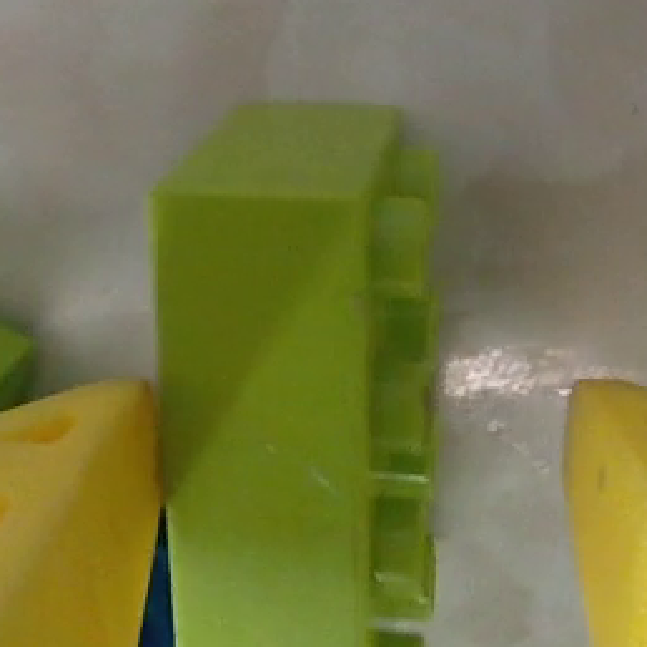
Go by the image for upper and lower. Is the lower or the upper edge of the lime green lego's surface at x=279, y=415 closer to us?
Upper
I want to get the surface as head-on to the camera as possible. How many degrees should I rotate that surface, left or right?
Turn it right by 12 degrees
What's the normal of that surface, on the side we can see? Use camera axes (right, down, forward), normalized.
[-0.14, 0.45, -0.88]
